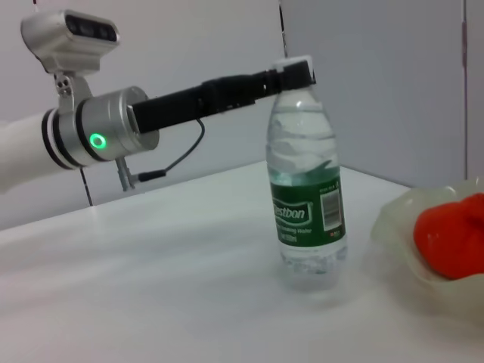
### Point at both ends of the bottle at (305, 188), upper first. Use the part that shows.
(293, 87) and (317, 290)

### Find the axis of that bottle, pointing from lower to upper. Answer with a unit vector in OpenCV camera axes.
x=-0.15, y=-0.96, z=-0.25

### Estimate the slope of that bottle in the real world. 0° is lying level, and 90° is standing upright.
87 degrees

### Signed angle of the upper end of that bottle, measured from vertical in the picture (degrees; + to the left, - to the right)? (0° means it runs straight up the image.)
7

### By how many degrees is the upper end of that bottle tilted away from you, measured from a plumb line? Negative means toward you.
3

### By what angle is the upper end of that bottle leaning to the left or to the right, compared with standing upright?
0 degrees

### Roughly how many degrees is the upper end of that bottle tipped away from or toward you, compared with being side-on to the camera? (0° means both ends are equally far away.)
17 degrees toward

